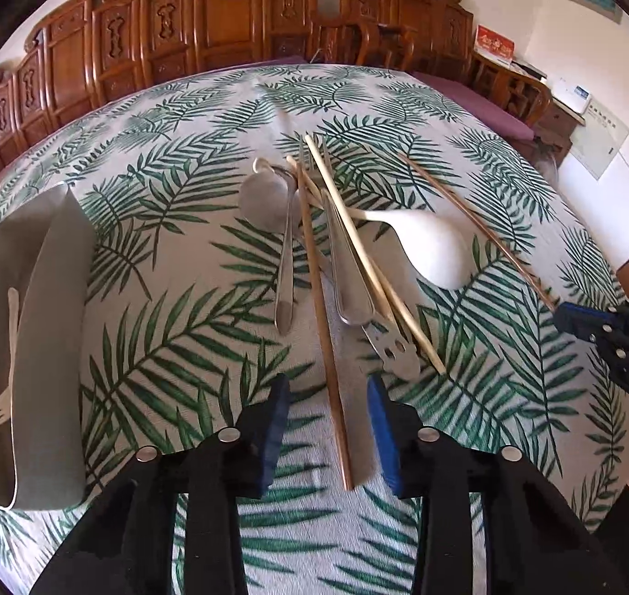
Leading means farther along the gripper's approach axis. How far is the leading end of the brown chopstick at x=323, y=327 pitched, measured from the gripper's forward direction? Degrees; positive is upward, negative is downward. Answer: 49
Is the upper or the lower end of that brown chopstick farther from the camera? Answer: the upper end
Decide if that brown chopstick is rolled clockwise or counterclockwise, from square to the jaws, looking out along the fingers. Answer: CCW
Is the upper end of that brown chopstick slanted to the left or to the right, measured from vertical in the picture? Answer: left
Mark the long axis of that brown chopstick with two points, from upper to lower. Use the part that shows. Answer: x=298, y=163 and x=350, y=490
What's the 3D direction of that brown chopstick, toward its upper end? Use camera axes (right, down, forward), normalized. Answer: x=-0.13, y=-0.87, z=0.48
